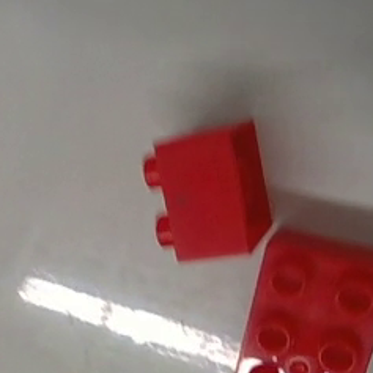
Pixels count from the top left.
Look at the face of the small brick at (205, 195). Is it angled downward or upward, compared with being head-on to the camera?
Downward.
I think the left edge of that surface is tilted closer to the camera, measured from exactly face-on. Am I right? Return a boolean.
False
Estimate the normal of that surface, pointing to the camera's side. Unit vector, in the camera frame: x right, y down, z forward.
x=-0.32, y=0.15, z=-0.93
